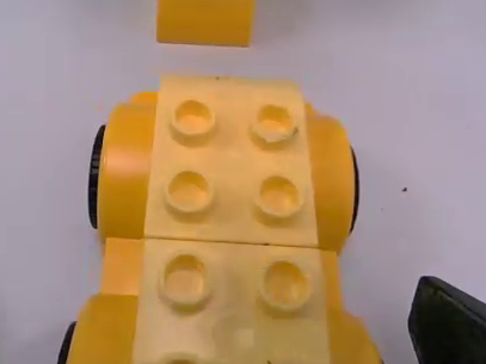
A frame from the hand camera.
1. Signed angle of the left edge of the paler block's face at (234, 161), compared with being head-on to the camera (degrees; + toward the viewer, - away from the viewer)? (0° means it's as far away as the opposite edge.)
8
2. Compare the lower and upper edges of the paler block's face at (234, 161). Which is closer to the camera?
Lower
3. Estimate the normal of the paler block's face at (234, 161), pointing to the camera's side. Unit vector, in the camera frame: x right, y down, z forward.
x=0.14, y=-0.46, z=-0.88
